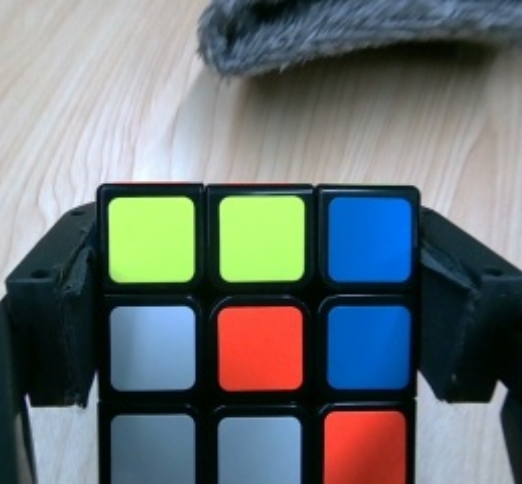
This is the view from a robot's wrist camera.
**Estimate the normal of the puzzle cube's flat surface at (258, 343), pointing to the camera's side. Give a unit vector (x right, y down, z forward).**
[0.10, -0.06, -0.99]

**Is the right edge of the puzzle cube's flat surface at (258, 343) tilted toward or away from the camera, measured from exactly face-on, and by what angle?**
5 degrees away from the camera

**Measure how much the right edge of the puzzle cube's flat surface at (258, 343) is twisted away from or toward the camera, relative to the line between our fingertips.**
0 degrees

